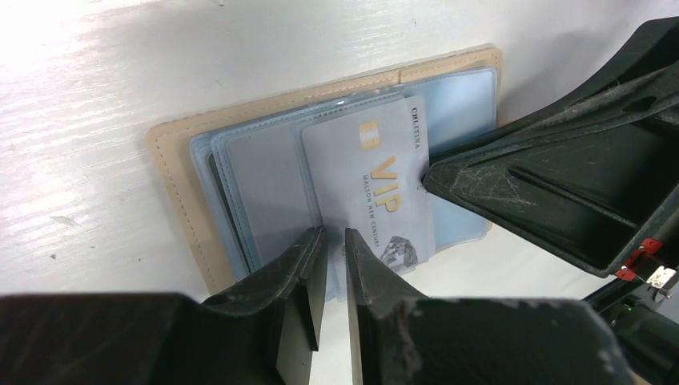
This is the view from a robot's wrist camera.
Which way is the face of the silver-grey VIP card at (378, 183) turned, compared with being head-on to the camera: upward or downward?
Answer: down
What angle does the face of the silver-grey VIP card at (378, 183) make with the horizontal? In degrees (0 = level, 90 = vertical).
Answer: 5°
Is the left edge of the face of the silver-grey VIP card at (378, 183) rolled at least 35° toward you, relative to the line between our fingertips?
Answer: no
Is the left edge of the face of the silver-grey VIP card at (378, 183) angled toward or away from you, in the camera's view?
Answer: toward
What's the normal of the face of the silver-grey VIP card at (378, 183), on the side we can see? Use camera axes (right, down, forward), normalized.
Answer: [0.35, 0.33, -0.88]
